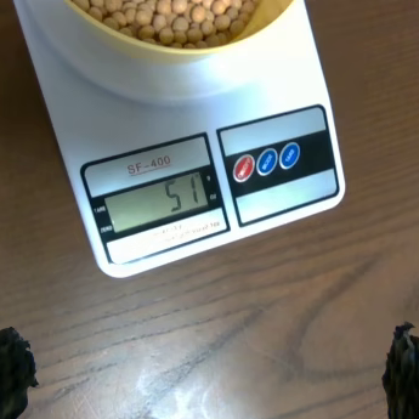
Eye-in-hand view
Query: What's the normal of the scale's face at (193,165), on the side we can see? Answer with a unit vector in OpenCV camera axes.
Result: [0.28, 0.09, -0.96]
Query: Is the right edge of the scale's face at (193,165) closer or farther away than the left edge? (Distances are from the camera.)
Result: Farther away
